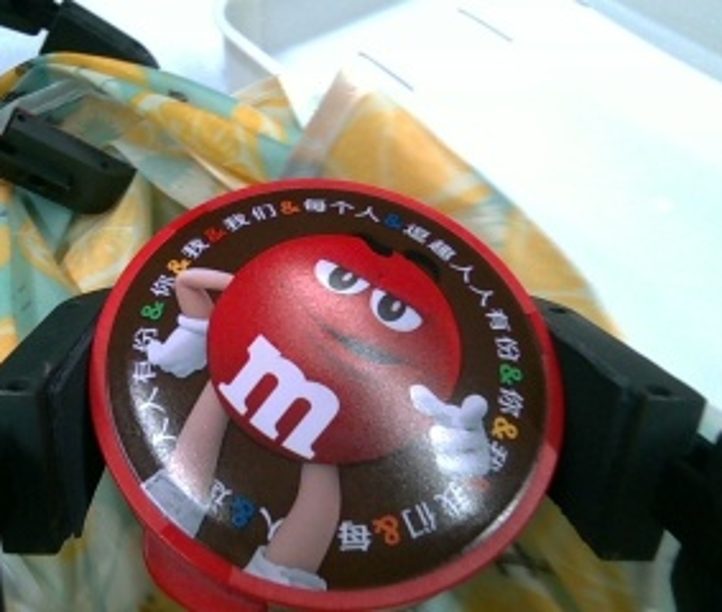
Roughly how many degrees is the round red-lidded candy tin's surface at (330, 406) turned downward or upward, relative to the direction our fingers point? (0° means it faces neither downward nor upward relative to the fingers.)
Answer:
Upward by 45°.
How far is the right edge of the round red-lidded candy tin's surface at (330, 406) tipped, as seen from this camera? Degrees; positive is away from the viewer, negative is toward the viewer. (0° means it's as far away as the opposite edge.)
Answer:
7
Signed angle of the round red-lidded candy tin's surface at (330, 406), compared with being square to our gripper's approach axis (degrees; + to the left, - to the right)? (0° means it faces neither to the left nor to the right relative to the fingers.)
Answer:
0
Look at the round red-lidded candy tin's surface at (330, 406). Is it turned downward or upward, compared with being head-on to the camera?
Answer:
Upward.
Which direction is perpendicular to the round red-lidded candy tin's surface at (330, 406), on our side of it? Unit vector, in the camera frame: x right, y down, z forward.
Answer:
x=0.17, y=-0.46, z=-0.87
